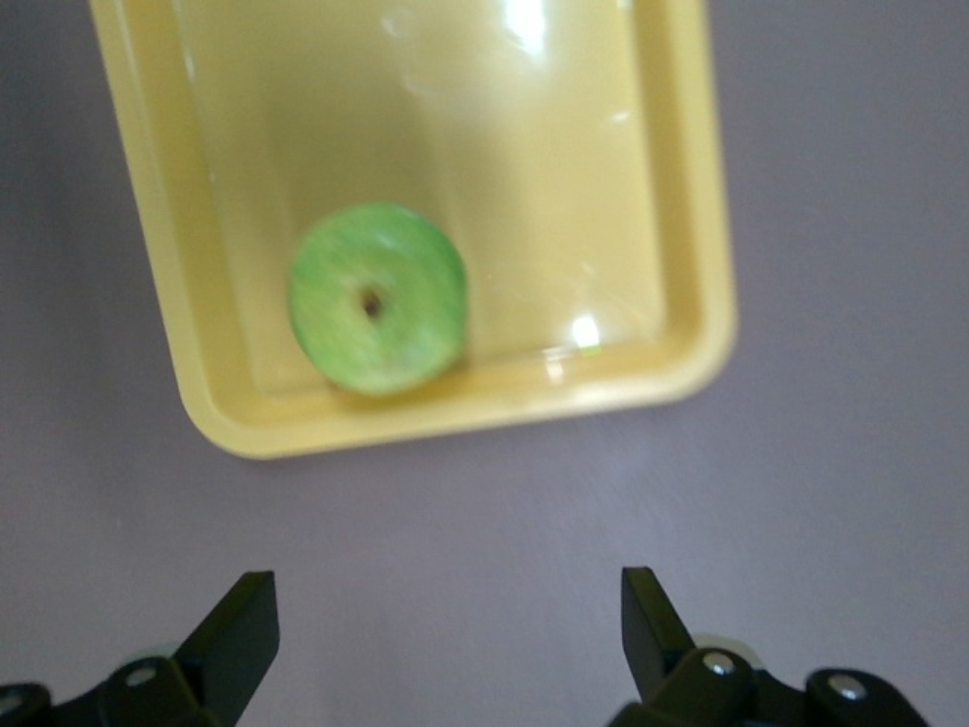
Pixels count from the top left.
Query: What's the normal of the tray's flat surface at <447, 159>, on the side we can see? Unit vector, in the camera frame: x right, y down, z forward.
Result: [-0.02, 0.12, -0.99]
